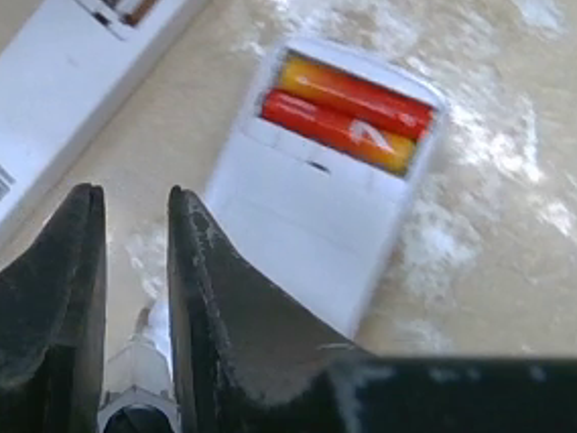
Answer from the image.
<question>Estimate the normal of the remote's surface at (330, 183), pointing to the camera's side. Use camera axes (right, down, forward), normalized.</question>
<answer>[-0.07, -0.03, -1.00]</answer>
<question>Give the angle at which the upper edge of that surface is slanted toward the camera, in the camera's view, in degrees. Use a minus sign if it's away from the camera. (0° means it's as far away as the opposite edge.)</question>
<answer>-4</answer>
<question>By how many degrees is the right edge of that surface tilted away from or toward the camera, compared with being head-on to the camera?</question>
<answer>1° toward the camera</answer>
